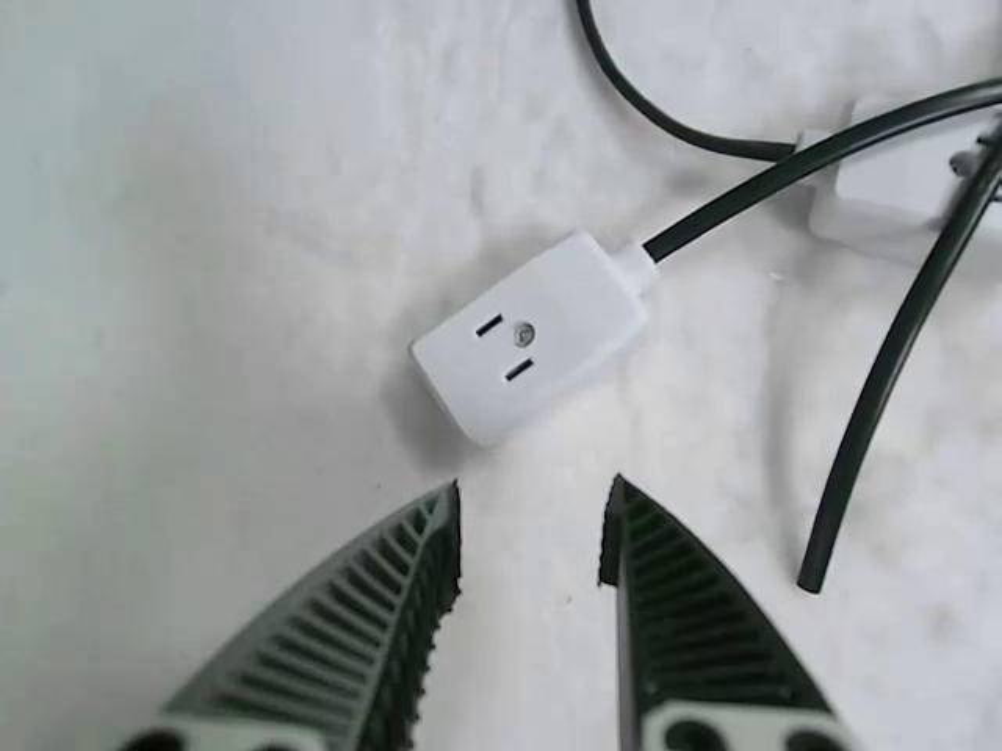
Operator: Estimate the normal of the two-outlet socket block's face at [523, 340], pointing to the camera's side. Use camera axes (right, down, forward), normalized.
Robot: [-0.14, -0.06, -0.99]
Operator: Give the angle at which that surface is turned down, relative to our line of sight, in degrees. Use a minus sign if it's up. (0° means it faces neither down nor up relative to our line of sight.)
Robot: -6
